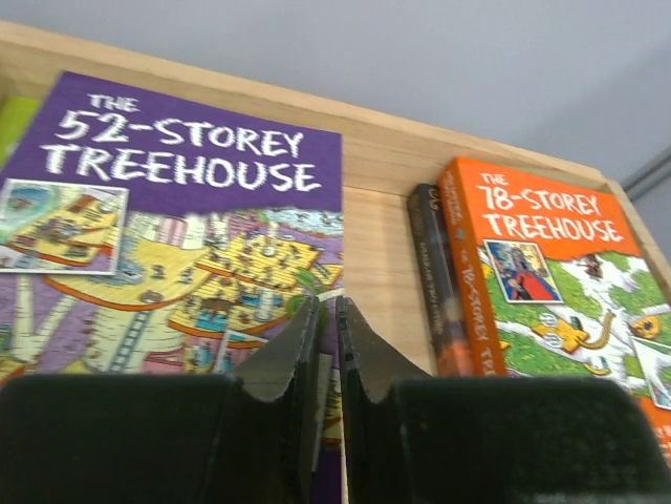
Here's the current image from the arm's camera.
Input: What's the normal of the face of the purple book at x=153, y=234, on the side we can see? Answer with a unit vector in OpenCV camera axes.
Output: (0.31, -0.54, -0.78)
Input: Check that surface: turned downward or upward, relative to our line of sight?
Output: Up
